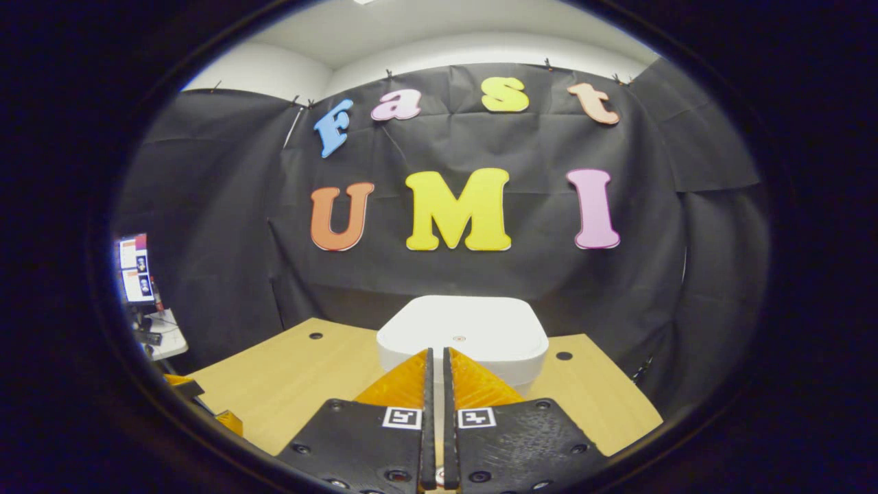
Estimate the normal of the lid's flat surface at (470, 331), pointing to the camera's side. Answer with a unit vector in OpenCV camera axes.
(0.00, -1.00, -0.09)
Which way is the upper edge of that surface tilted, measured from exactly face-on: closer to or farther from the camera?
farther from the camera
